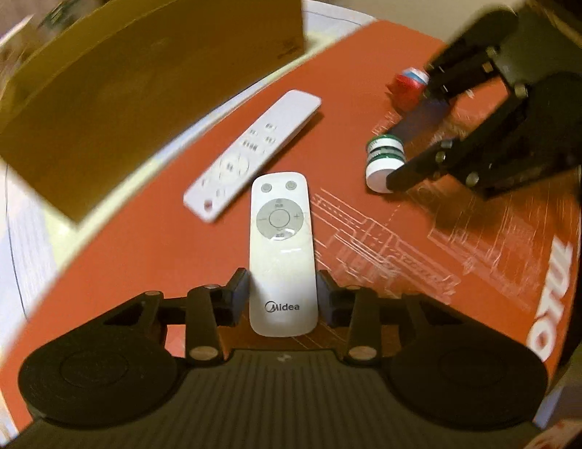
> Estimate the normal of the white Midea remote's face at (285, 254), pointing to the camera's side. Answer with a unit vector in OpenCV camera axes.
x=-0.02, y=-0.49, z=-0.87
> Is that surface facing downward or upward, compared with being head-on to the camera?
Up.
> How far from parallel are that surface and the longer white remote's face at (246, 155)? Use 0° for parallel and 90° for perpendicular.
9 degrees.
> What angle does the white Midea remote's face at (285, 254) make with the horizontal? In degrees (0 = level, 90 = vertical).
4 degrees.
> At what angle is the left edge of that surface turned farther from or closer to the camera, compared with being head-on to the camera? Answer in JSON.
{"direction": "farther", "degrees": 2}
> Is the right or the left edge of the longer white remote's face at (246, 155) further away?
The left edge.
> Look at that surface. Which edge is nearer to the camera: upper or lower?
The lower edge.
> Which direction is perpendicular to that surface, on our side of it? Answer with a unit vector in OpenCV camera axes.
x=-0.11, y=-0.37, z=-0.92
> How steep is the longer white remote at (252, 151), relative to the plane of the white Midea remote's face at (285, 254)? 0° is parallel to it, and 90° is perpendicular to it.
9 degrees.
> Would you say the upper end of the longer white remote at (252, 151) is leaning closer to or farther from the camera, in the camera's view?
Farther.
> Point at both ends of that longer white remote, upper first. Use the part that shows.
(314, 92) and (193, 214)
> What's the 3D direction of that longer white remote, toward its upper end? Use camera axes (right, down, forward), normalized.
x=0.62, y=-0.75, z=0.23
